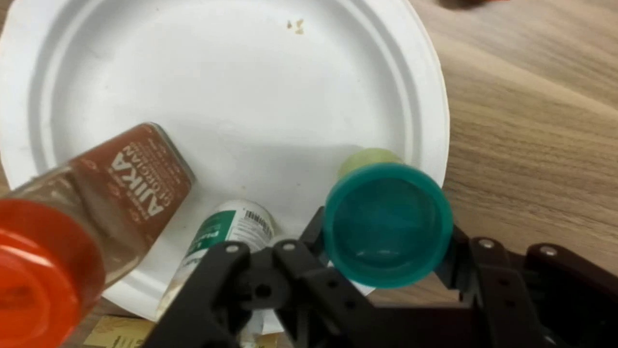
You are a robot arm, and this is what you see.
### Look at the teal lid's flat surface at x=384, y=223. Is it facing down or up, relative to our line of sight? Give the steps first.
Normal (right, down, forward): (-0.09, 0.20, -0.98)
Result: Down

